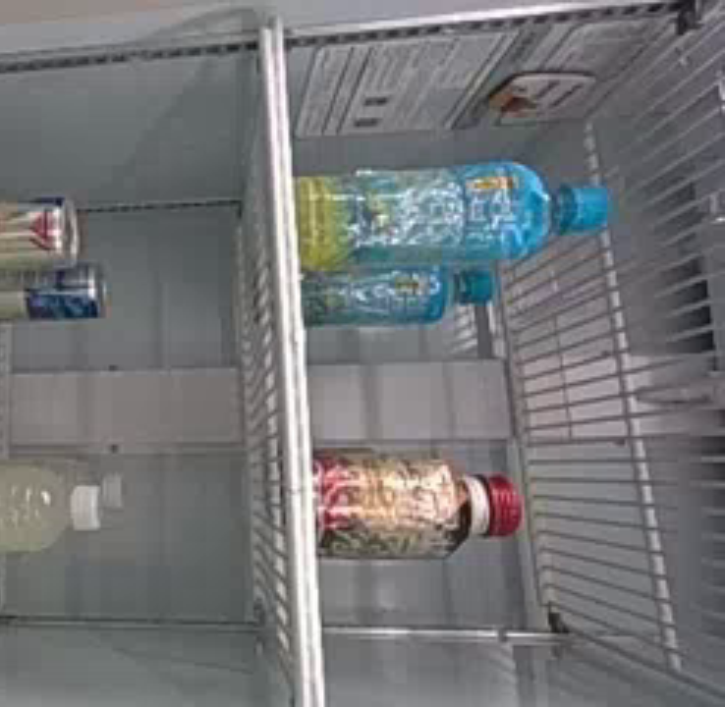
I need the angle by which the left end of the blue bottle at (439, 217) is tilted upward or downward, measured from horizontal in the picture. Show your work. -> Ends: left (299, 223); right (607, 210)
Result: 3 degrees downward
